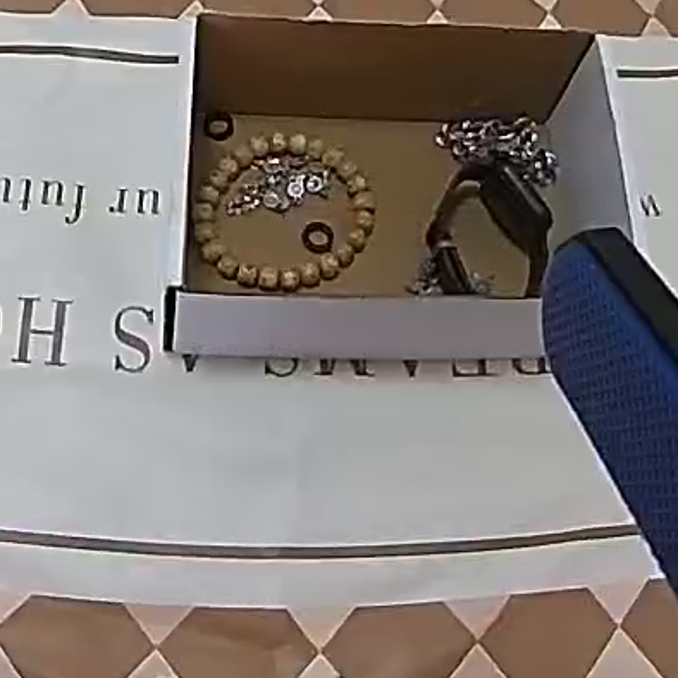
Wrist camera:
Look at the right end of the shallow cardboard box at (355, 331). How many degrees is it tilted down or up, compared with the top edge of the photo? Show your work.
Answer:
Ends: right (545, 331); left (164, 322)
Result: 1° down.
